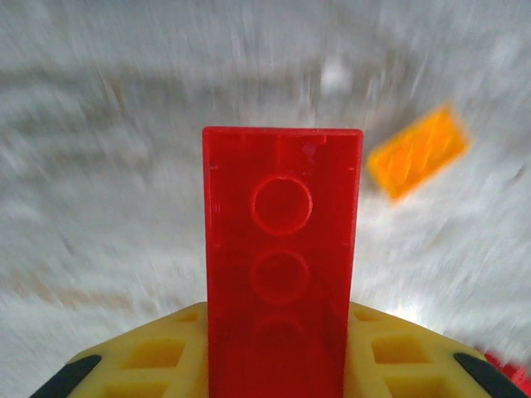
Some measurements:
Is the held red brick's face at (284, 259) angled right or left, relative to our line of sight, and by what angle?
6 degrees right
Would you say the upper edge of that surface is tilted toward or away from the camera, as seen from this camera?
toward
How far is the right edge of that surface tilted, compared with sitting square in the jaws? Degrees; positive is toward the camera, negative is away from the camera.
-4
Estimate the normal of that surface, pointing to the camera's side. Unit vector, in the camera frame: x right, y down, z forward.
[0.05, 0.11, -0.99]
